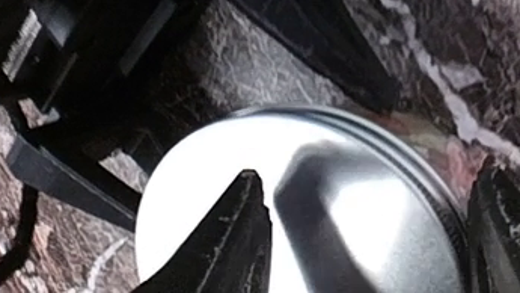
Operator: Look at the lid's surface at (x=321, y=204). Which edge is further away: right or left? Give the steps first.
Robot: Normal (right, down, forward): [-0.50, 0.14, -0.85]
Result: Left
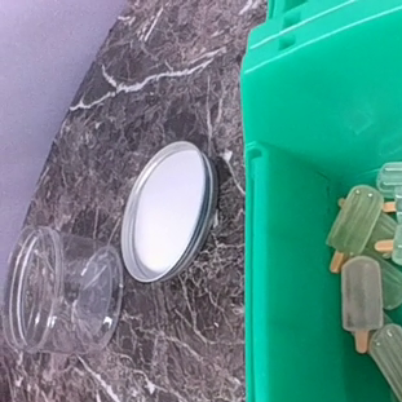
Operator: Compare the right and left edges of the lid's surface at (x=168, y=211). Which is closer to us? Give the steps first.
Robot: Normal (right, down, forward): [-0.78, -0.25, -0.57]
Result: Right
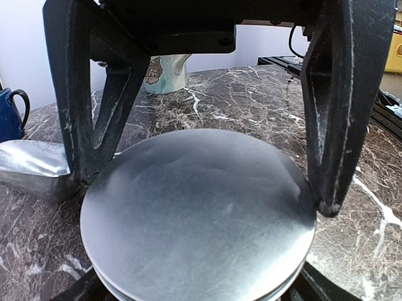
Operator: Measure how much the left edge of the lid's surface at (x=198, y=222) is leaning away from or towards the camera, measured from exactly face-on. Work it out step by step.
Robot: Normal (right, down, forward): [-0.05, -0.74, -0.67]
Result: 4 degrees away
